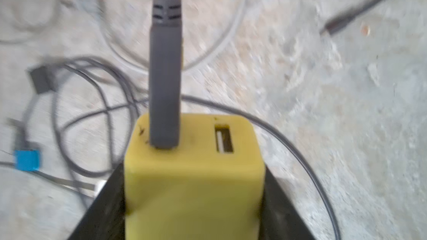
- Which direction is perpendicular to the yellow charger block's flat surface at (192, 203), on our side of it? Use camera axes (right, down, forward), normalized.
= (0.08, 0.46, -0.88)
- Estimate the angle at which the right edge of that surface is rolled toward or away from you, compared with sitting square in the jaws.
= toward by 1 degree
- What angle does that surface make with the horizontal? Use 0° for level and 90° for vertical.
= 24 degrees
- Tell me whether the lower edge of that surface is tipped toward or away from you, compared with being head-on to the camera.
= away
